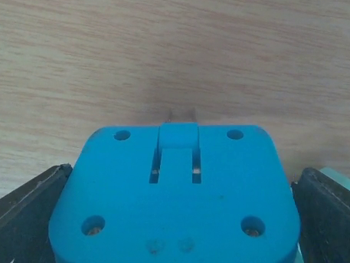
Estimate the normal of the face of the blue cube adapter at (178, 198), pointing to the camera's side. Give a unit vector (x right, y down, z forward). (-0.03, -0.80, -0.60)
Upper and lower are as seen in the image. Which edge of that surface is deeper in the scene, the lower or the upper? the upper edge
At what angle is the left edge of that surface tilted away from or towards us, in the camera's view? away from us by 2 degrees
